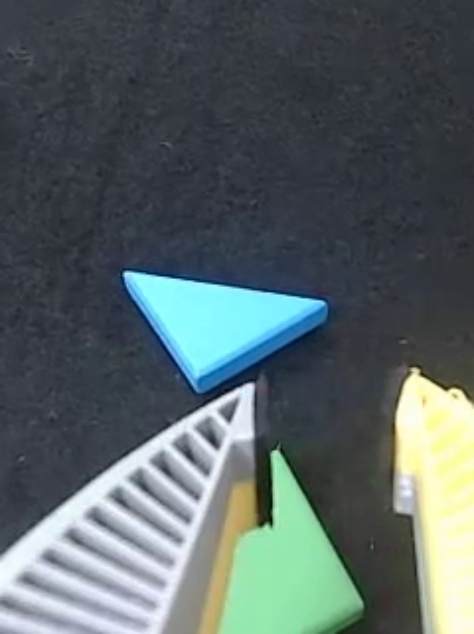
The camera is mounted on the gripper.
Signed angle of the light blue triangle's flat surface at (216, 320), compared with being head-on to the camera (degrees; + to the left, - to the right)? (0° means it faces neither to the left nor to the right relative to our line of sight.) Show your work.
Normal (right, down, forward): [-0.09, -0.56, -0.83]
Result: 8
